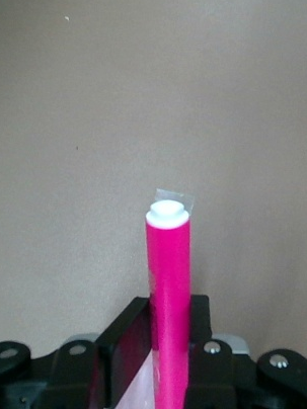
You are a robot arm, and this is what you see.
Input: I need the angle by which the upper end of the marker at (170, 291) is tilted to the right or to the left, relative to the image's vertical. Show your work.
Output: Ends: upper (169, 189); lower (171, 408)
Result: left by 1°
